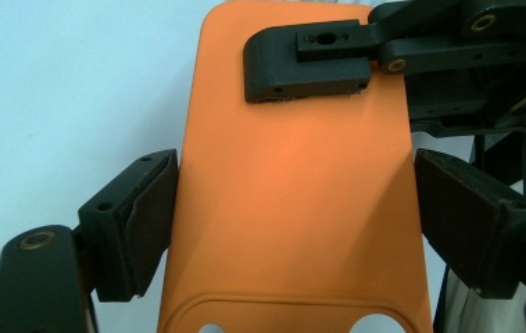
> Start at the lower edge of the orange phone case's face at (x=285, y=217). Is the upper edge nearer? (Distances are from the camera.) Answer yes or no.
no
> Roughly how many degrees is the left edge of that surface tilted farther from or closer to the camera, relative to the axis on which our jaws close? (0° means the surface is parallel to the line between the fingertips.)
1 deg closer to the camera
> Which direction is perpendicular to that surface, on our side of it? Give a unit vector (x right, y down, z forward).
(-0.03, -0.32, -0.95)
